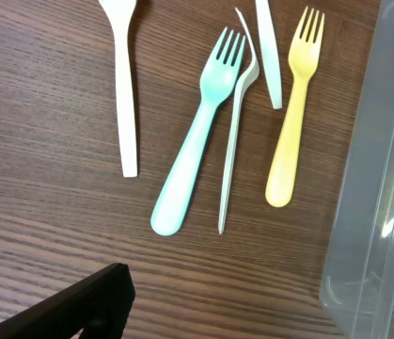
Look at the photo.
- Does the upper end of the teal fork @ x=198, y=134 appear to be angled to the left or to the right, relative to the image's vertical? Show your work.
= Ends: upper x=234, y=32; lower x=162, y=235
Result: right
